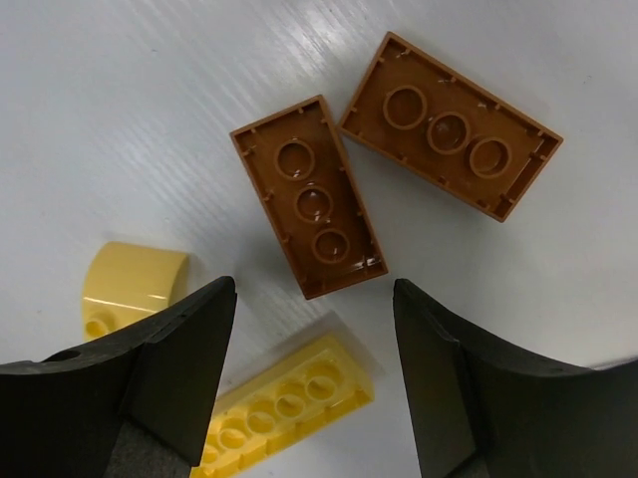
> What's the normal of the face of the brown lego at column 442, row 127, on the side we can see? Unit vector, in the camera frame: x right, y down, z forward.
[-0.14, 0.38, -0.91]
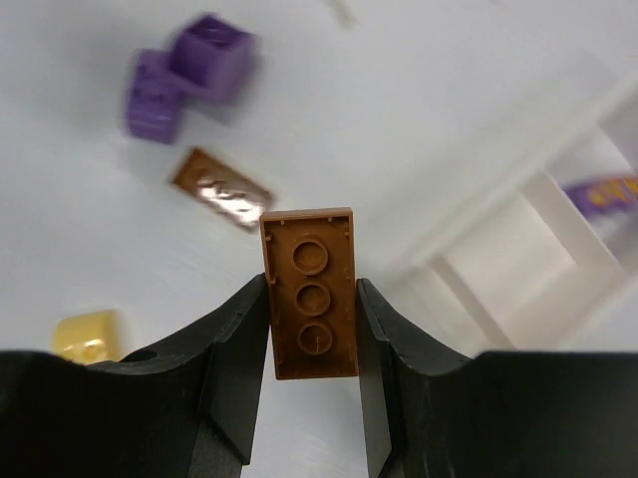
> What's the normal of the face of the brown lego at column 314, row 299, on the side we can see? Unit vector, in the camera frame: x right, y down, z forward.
[-0.06, 0.09, -0.99]
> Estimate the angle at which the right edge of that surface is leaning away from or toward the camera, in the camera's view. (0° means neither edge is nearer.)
Toward the camera by 4 degrees
